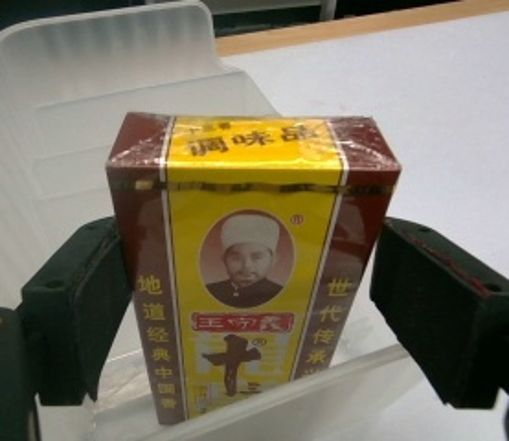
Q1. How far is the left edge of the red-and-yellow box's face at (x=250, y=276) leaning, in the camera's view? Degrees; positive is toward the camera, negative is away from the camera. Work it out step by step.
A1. Normal (right, down, forward): x=0.08, y=0.57, z=-0.82
Result: 6

